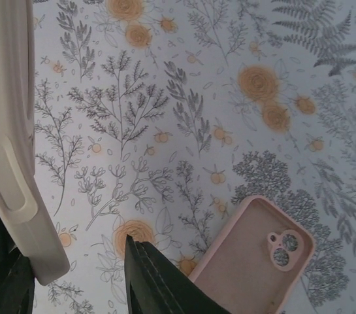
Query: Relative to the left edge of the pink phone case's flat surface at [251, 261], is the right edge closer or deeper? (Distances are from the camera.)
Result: Deeper.
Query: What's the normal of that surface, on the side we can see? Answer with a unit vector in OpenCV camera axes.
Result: (0.36, -0.23, -0.90)
